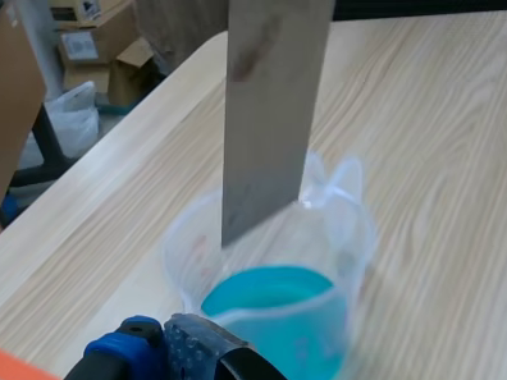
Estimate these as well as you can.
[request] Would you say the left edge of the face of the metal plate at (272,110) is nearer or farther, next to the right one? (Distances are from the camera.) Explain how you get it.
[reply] Normal (right, down, forward): [0.62, 0.54, -0.57]
Result: nearer
